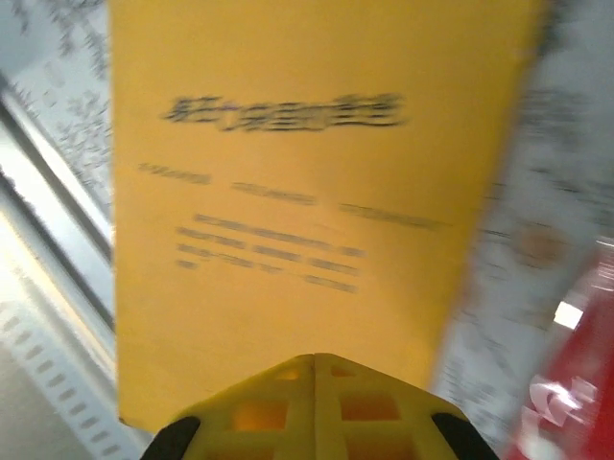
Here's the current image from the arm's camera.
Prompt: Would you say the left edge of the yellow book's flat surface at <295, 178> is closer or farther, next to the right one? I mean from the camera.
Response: farther

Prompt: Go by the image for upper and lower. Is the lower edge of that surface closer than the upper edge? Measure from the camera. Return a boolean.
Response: false

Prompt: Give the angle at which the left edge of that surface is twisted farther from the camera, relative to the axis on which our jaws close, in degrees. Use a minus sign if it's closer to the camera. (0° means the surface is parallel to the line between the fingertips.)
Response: 16

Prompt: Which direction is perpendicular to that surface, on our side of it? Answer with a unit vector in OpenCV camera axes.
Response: [-0.27, 0.27, -0.92]

